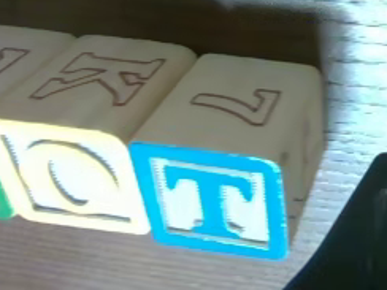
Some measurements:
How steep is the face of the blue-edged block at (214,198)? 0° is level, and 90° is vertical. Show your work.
Normal (right, down, forward): [-0.41, 0.67, -0.63]
Up: [-0.41, 0.67, -0.62]
Result: 1°
